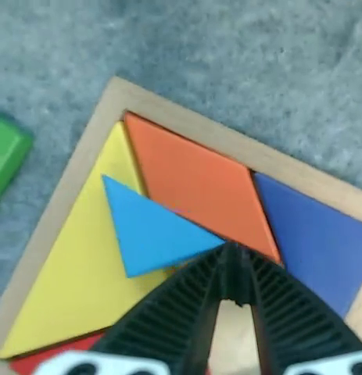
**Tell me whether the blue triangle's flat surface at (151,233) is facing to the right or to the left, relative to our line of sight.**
to the left

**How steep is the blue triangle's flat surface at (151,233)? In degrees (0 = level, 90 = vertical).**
3 degrees

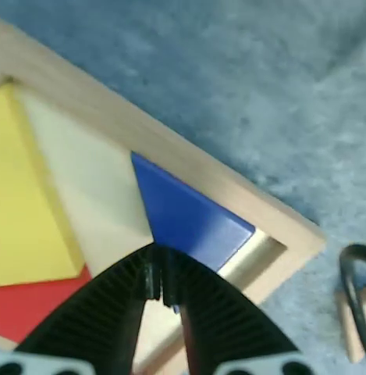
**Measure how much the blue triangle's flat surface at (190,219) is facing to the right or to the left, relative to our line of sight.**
to the left by 4 degrees

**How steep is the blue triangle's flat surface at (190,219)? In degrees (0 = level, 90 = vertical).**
4 degrees

